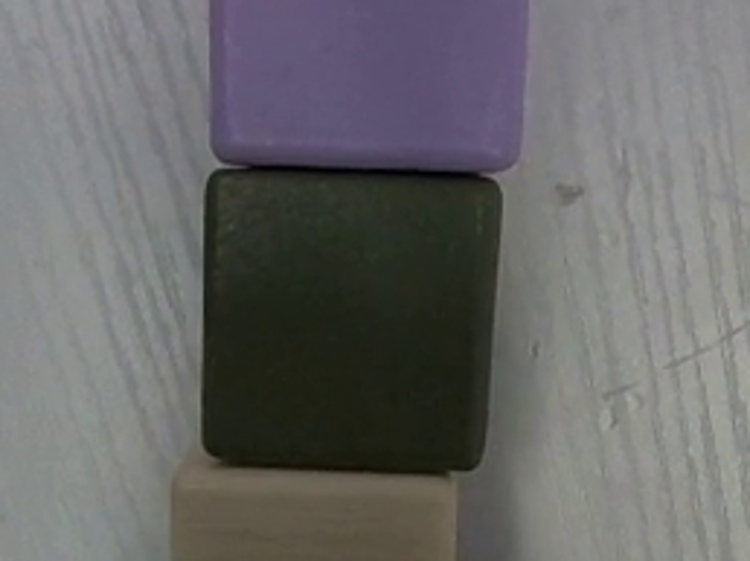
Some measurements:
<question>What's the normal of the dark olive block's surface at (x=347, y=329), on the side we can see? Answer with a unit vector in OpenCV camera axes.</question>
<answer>x=-0.05, y=0.10, z=-0.99</answer>
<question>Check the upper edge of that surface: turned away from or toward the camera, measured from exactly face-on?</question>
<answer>Toward</answer>
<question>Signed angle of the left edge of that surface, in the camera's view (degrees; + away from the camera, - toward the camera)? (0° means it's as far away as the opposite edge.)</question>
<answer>4</answer>
